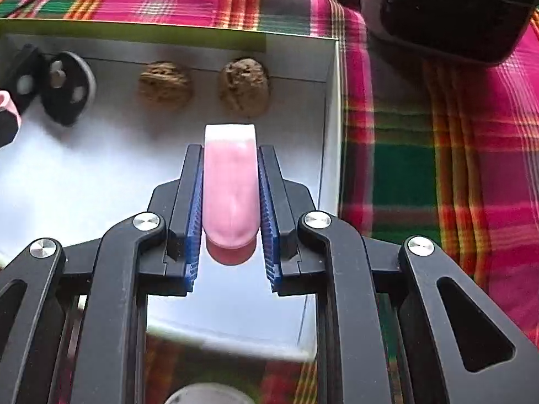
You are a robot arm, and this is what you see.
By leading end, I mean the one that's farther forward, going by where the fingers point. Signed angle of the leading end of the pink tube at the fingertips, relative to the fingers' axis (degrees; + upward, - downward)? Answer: 38
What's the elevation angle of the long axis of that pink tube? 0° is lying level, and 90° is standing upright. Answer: 4°
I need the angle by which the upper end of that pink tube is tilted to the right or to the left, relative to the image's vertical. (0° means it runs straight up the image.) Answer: Right by 2°
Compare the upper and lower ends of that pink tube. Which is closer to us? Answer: Lower
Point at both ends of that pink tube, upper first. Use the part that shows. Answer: column 231, row 124 and column 227, row 264
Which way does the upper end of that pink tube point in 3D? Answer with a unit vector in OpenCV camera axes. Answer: x=-0.02, y=-0.97, z=0.25
